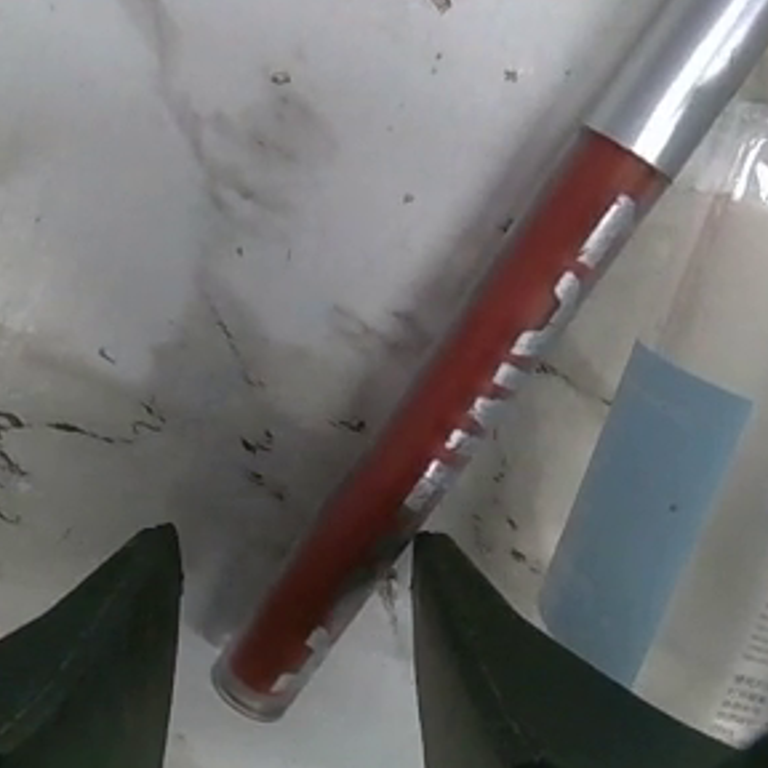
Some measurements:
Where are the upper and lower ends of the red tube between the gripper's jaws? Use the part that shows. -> 629,151 and 238,710
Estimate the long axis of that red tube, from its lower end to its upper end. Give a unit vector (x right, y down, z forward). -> x=0.55, y=-0.81, z=-0.18
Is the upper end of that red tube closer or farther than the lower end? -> Closer.
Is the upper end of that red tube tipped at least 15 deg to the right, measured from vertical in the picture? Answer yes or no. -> Yes.
